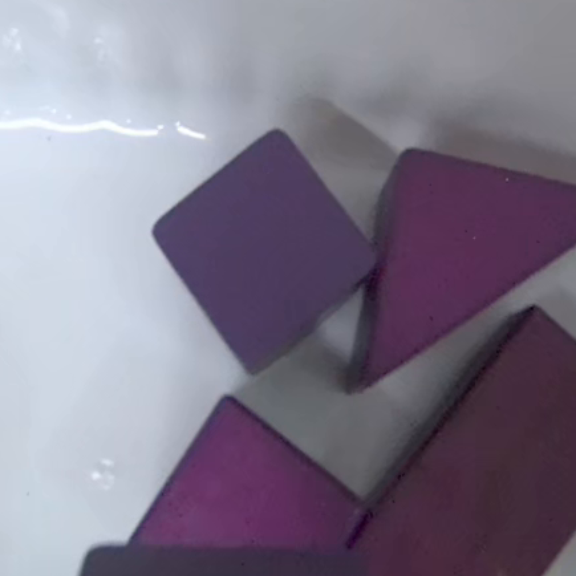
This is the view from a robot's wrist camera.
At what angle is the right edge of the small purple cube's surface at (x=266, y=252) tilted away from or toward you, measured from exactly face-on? 2° away.
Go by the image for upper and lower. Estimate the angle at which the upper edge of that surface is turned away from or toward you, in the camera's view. 7° away.
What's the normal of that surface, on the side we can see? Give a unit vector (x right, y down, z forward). (0.06, -0.08, -0.99)
